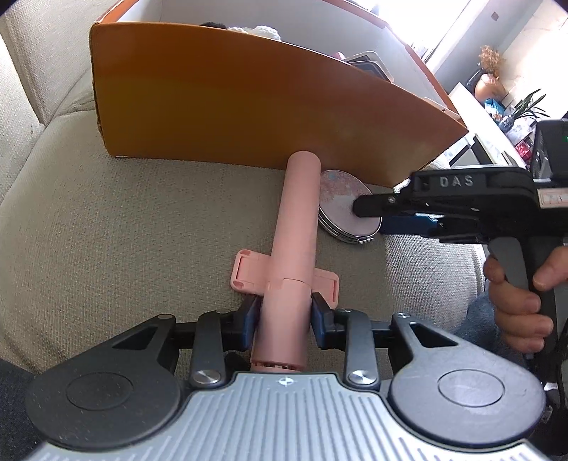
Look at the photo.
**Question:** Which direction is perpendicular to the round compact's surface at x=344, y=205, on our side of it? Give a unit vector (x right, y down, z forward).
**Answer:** x=0.34, y=-0.44, z=-0.83

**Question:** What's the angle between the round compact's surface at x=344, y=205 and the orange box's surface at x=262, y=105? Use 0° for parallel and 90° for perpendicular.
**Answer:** 87°

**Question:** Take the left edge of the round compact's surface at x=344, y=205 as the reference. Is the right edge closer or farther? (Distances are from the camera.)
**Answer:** farther

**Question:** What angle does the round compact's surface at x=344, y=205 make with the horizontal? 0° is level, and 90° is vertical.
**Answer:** 2°

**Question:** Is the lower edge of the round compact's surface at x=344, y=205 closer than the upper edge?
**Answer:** yes

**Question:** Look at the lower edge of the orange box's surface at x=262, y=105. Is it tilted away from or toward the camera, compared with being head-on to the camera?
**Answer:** away

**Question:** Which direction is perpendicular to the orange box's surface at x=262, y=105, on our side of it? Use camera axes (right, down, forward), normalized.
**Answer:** x=0.12, y=0.92, z=-0.37

